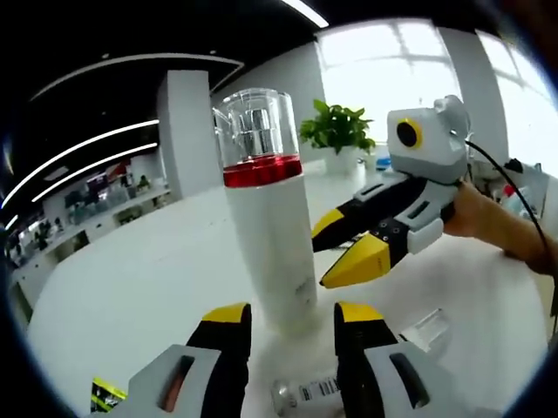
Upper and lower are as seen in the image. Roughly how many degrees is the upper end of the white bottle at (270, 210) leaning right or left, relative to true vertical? 0°
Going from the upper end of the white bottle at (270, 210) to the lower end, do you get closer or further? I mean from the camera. Further
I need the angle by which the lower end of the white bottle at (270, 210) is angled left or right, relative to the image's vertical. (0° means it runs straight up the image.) Right by 9°
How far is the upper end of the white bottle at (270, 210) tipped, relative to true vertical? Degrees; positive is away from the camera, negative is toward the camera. 3
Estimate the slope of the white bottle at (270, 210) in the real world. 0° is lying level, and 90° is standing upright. 87°
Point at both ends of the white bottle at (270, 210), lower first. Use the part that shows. (293, 331) and (253, 88)
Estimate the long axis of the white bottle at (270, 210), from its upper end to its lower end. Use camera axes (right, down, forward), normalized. x=0.15, y=0.96, z=0.25
